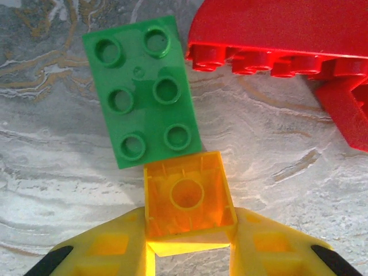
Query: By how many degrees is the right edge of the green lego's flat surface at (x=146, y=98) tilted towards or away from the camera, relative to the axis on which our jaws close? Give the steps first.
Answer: Normal (right, down, forward): x=0.00, y=0.17, z=-0.99
Line between the fingertips: x=1.00, y=0.00, z=-0.03
Result: 2° away
